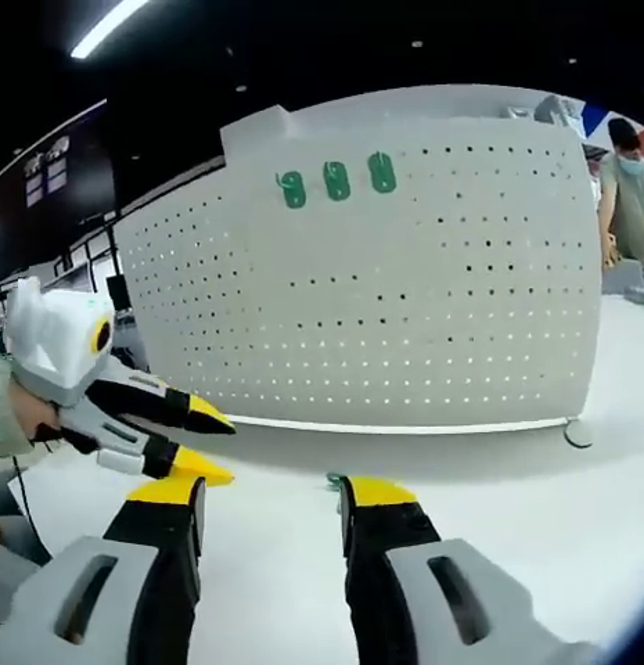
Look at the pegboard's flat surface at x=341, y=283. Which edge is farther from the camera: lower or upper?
The lower edge

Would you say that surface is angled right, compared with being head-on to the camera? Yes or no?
No

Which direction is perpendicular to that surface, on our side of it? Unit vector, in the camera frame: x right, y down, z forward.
(-0.28, 0.31, -0.91)

